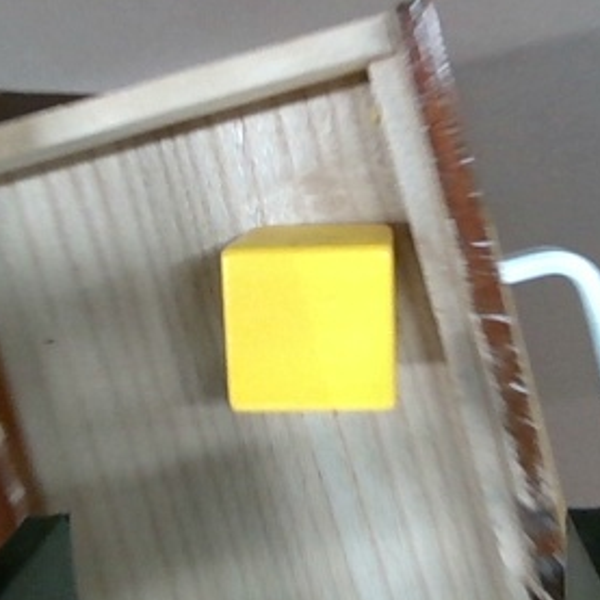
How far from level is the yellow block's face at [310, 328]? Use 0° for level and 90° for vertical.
9°

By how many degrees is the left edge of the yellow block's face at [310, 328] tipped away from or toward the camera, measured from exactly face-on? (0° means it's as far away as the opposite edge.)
away from the camera by 11°

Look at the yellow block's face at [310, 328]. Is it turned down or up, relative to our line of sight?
down

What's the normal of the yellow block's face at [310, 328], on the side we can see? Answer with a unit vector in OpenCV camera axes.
[-0.19, 0.37, -0.91]

